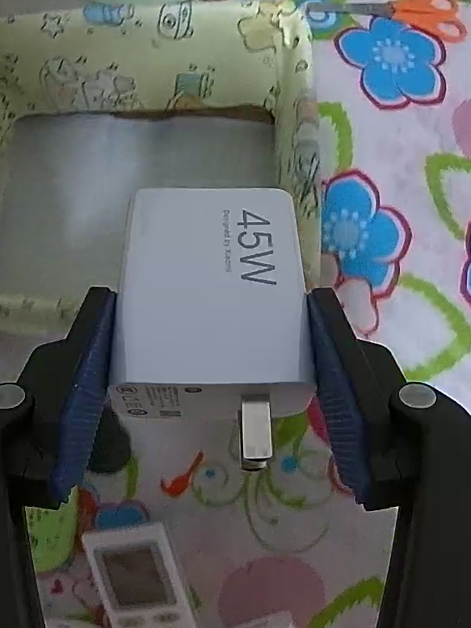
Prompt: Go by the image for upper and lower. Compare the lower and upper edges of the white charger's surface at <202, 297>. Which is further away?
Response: The upper edge

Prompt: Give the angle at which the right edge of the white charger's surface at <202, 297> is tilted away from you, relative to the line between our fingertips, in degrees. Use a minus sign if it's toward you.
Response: -1

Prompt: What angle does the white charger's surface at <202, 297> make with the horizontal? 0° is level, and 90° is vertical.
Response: 15 deg

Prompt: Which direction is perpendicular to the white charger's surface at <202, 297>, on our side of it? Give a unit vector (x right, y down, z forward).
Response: [0.03, -0.42, -0.90]

